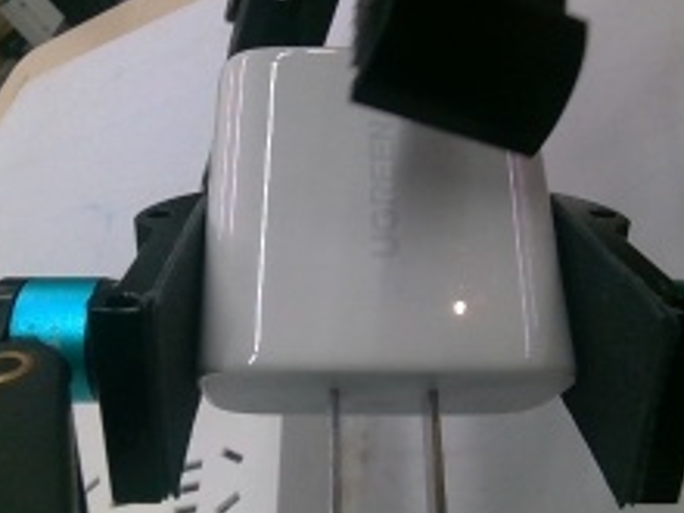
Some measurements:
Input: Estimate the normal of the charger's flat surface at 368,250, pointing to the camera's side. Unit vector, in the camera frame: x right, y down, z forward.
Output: x=0.00, y=-0.42, z=-0.91
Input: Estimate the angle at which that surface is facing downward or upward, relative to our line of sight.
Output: 25 degrees up.
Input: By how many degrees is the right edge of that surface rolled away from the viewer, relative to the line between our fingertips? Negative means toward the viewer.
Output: -2
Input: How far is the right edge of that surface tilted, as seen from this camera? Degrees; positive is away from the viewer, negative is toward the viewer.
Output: 2
